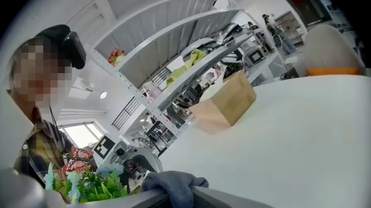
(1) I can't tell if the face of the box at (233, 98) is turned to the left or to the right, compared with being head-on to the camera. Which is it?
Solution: To the right
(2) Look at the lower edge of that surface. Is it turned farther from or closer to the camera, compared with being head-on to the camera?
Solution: Closer to the camera
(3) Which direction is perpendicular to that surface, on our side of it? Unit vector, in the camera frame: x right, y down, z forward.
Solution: x=0.15, y=-0.12, z=-0.98
